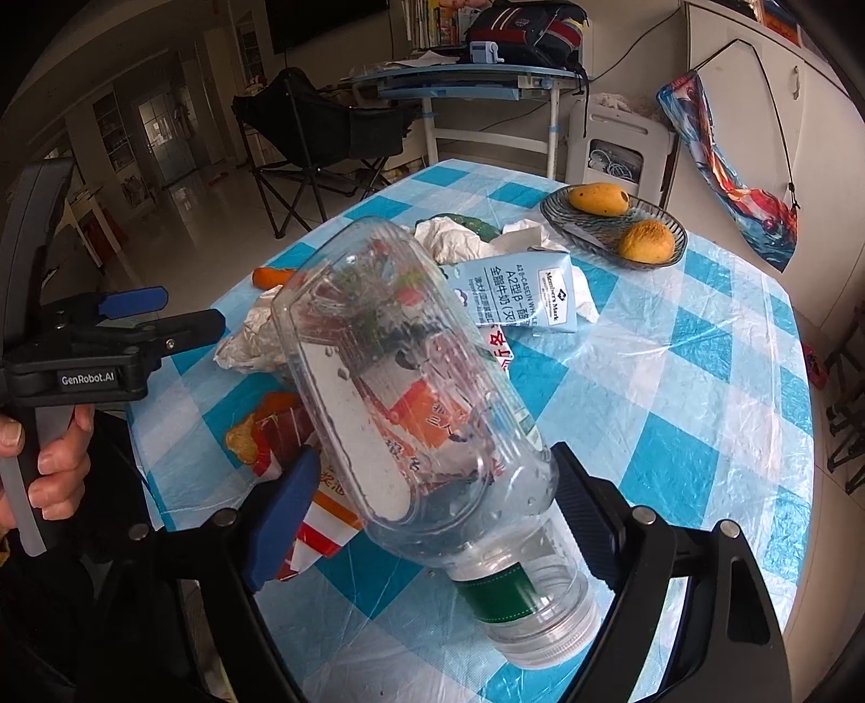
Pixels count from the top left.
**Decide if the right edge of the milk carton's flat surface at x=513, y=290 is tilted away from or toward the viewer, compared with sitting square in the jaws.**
Toward.

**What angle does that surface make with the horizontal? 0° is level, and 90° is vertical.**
36 deg.

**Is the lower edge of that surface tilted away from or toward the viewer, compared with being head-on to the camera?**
Toward.

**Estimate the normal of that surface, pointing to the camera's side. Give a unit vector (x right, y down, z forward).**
(-0.19, -0.07, -0.98)

